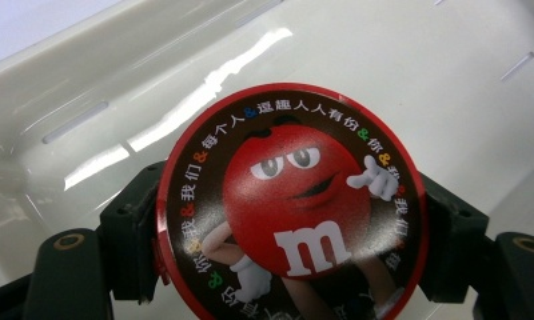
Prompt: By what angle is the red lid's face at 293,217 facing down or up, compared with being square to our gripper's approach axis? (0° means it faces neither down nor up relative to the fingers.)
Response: 24 degrees up.

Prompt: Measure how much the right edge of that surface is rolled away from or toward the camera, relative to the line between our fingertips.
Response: 5 degrees away from the camera.

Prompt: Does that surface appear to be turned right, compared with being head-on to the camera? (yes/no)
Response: Yes.

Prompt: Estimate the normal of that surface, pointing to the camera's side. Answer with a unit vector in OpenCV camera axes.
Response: [0.13, -0.11, -0.98]

